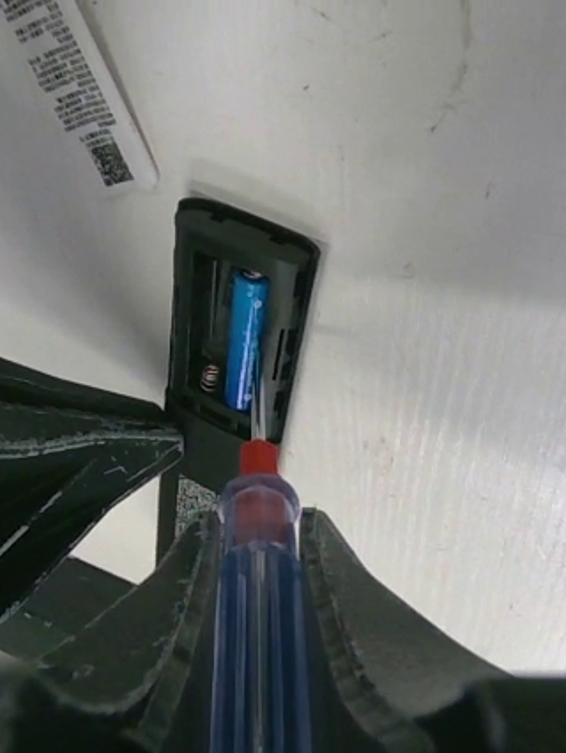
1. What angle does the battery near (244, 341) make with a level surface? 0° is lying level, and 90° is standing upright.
2 degrees
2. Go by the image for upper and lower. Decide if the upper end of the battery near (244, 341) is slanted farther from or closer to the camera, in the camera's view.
Closer
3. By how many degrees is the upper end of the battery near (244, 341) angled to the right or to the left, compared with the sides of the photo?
5 degrees right
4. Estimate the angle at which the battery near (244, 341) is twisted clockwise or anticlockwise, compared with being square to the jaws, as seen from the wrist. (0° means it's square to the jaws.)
6 degrees clockwise
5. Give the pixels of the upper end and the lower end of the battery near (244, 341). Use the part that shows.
(251, 270) and (237, 410)
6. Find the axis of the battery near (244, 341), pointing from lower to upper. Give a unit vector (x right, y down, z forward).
x=0.11, y=-0.78, z=-0.61
